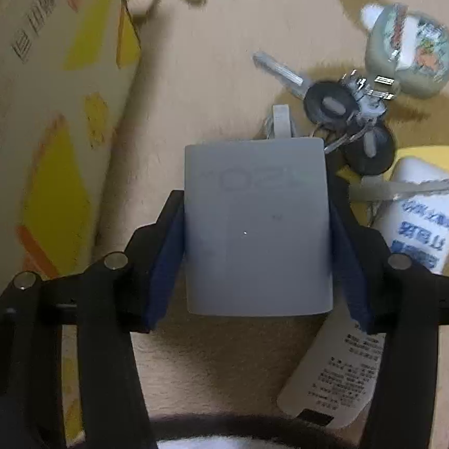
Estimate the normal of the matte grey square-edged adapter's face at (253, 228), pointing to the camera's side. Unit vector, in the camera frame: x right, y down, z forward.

[-0.29, 0.02, -0.96]

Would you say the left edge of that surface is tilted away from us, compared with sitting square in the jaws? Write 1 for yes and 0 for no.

1

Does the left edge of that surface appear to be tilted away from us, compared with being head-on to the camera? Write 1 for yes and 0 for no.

1

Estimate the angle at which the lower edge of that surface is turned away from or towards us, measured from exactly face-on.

Away from us by 2 degrees

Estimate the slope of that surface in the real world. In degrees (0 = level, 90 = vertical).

15 degrees

